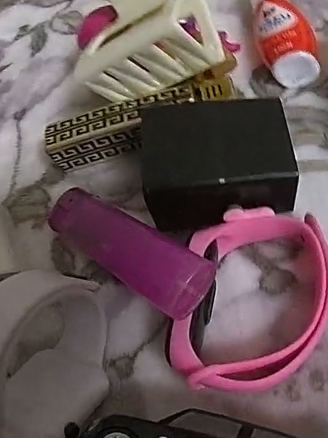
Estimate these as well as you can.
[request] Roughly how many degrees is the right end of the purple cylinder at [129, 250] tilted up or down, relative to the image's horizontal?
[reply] Down by 34°
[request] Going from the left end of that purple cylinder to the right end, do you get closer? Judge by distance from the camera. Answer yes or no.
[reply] Yes
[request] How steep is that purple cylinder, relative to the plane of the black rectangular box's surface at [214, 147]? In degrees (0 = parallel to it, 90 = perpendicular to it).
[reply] 20°
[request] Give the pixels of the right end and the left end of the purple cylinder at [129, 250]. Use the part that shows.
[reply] [202, 300] and [56, 201]
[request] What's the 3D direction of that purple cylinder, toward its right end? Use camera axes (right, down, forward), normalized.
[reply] x=0.64, y=0.36, z=-0.68
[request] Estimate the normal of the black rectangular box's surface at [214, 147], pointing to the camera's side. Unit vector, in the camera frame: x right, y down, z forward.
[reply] x=-0.13, y=-0.46, z=-0.88
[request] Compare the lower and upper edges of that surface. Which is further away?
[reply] Upper
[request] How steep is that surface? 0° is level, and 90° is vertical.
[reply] 7°
